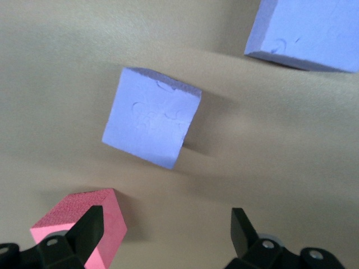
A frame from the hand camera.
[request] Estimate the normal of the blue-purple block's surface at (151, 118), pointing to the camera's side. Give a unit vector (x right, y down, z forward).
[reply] x=-0.13, y=0.28, z=-0.95
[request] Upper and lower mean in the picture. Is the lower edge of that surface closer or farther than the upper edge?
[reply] farther
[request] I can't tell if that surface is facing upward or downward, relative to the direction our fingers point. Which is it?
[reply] down
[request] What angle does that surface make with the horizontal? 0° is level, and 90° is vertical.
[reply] 1 deg
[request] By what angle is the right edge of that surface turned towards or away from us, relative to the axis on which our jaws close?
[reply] 7 deg towards
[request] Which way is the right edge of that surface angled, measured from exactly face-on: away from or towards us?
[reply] towards
